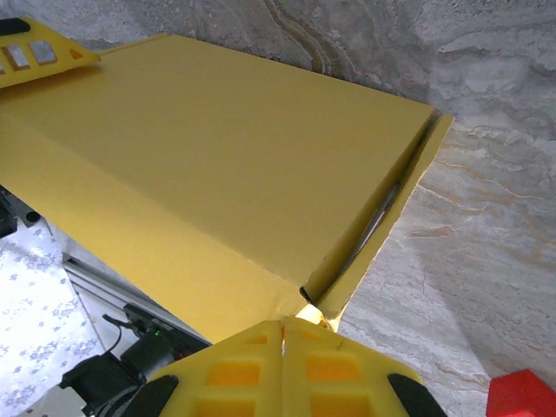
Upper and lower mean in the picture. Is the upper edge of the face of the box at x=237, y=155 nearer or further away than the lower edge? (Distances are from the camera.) Further away.
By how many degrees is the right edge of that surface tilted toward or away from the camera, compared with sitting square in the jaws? 3° away from the camera.
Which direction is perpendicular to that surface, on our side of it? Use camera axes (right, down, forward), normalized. x=0.04, y=-0.72, z=-0.69
